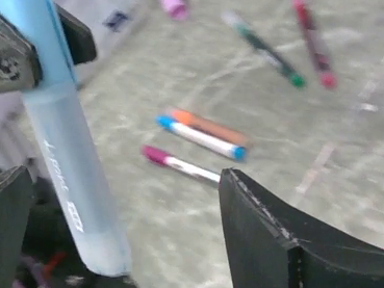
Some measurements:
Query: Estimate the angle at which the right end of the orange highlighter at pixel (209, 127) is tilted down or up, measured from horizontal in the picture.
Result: 22° down
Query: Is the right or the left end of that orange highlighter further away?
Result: left
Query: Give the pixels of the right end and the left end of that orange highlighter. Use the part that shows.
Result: (248, 143) and (170, 112)
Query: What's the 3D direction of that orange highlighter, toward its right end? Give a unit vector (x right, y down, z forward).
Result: (0.67, 0.30, -0.67)
